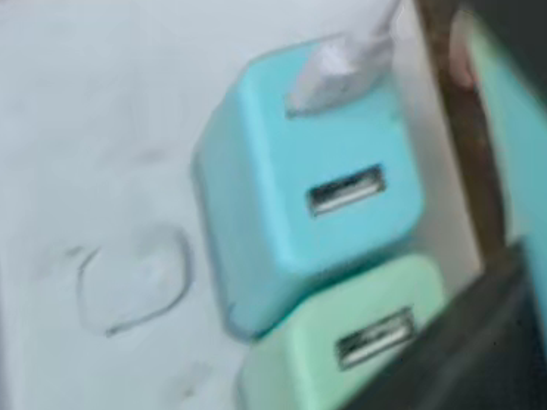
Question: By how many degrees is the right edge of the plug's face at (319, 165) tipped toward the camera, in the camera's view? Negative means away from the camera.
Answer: -7

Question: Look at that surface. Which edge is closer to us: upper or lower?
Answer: The lower edge

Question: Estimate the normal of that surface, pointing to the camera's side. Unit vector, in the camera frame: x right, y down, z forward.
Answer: (0.09, -0.21, -0.97)

